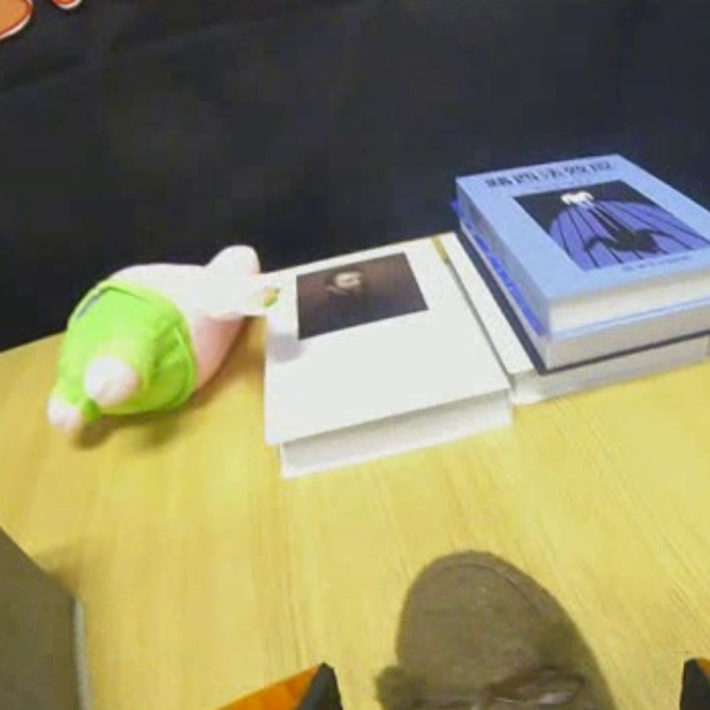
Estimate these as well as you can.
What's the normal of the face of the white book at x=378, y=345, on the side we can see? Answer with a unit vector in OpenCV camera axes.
(-0.21, -0.80, -0.56)
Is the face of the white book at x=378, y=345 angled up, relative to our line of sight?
Yes.
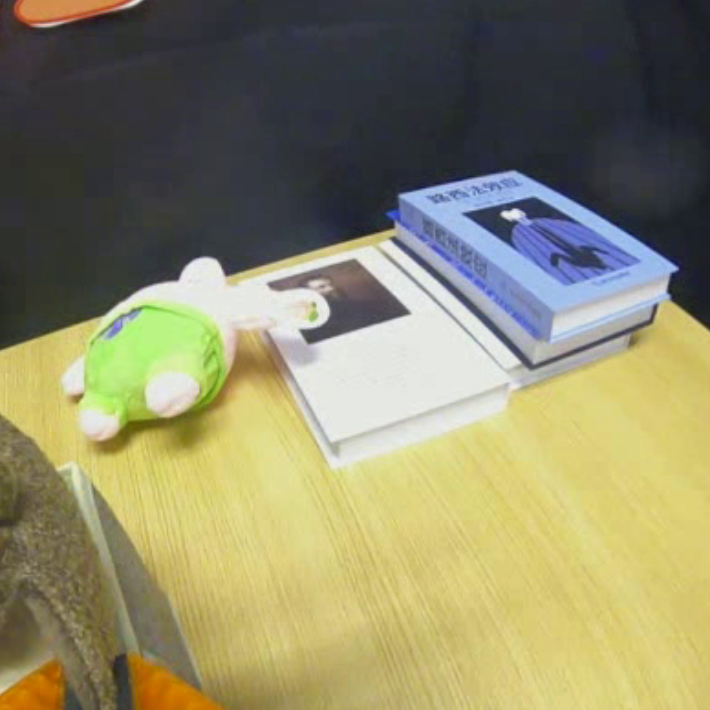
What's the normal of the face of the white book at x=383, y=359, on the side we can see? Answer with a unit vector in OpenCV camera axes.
(-0.05, -0.77, -0.64)
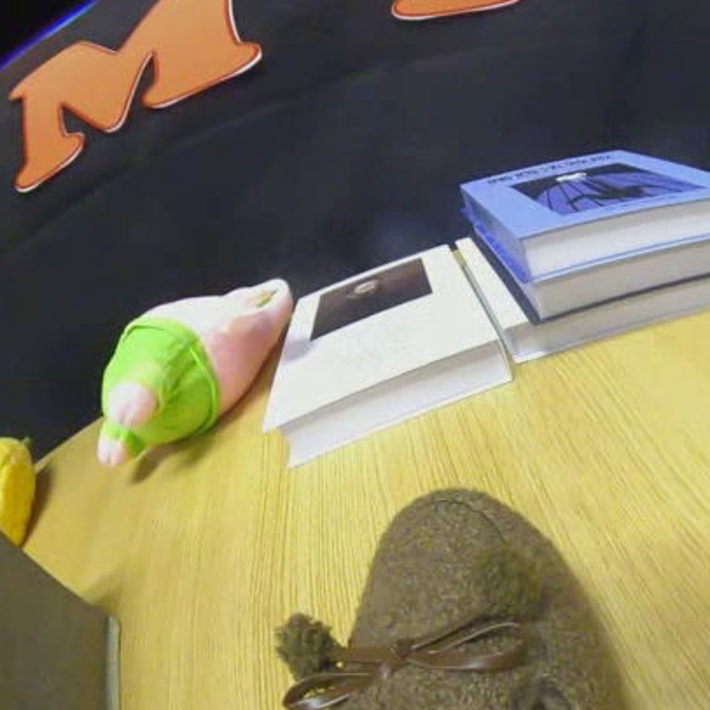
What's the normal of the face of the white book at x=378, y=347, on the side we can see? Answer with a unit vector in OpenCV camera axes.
(-0.40, -0.82, -0.41)
